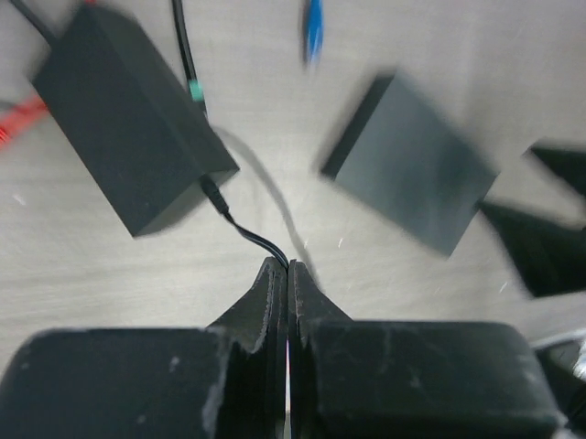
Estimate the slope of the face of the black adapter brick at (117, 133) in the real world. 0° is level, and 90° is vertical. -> 43°.
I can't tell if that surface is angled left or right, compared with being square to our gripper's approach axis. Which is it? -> Left.
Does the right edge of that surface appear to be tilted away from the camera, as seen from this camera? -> No.
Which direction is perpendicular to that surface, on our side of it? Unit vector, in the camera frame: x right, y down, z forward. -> x=-0.34, y=0.21, z=-0.92
